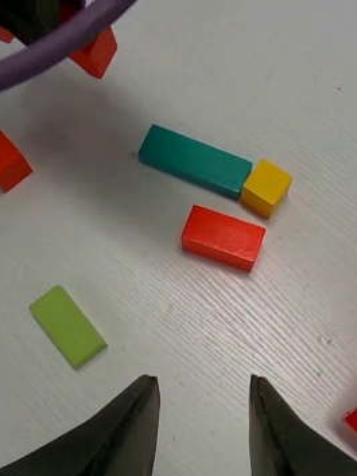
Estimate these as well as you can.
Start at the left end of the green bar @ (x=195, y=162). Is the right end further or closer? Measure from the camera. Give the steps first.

Ends: right (x=246, y=182); left (x=142, y=141)
Axis, left to right (right, down, forward): (0.91, 0.36, -0.20)
Result: closer

